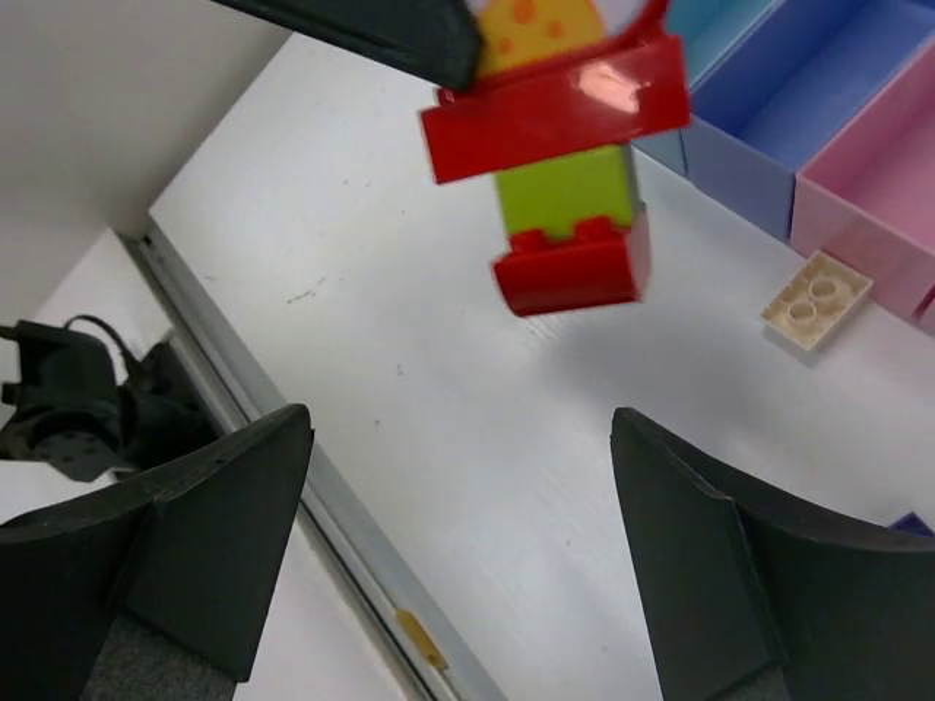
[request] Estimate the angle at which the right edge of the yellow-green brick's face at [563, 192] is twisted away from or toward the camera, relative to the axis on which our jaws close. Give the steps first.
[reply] Normal (right, down, forward): [-0.36, 0.24, -0.90]
Line between the fingertips: [1.00, 0.00, -0.03]
Result: Toward the camera by 19 degrees.
